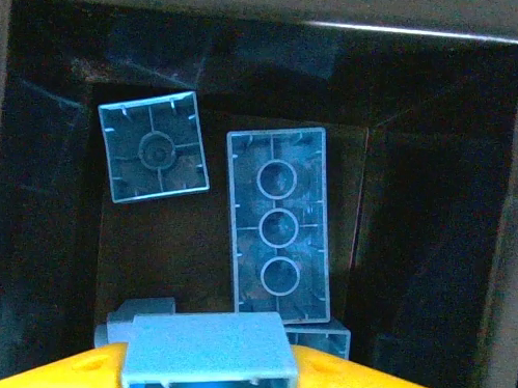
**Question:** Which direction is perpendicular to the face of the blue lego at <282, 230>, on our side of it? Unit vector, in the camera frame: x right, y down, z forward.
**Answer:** [0.06, -0.04, -1.00]

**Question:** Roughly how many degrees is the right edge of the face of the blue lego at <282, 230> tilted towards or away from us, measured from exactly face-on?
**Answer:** Away by 7 degrees

